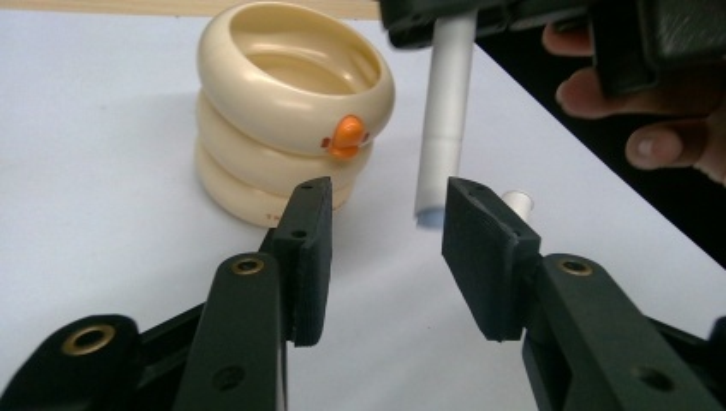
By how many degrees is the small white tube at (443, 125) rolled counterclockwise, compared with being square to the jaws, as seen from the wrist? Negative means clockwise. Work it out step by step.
Ends: upper (460, 10); lower (428, 227)
Axis, lower to upper (right, down, forward): [0.13, -0.99, -0.09]
Fingers: [0.00, -0.30, 0.95]
Result: -8

